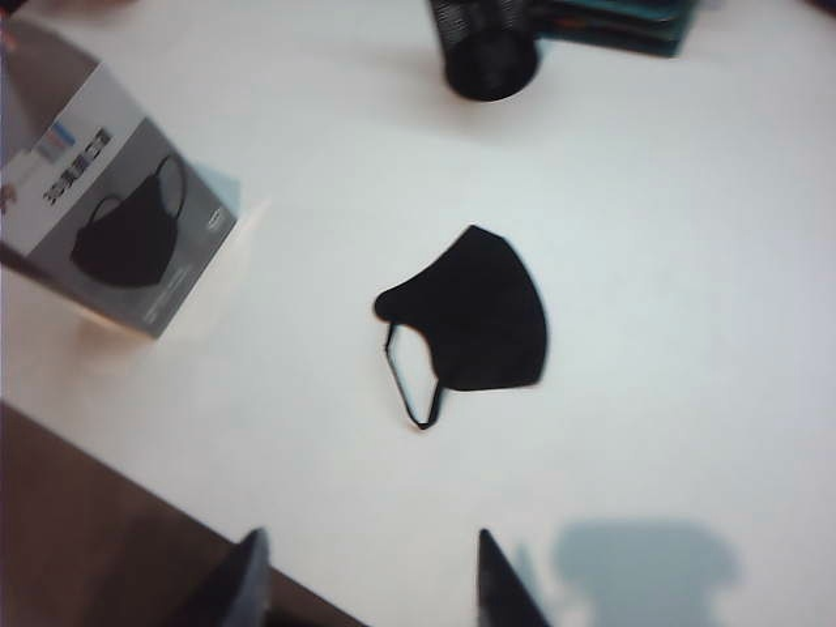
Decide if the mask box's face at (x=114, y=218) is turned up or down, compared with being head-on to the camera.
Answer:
down
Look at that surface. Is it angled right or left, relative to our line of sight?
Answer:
right
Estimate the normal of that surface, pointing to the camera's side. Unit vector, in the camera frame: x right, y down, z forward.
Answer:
[0.85, 0.35, -0.39]
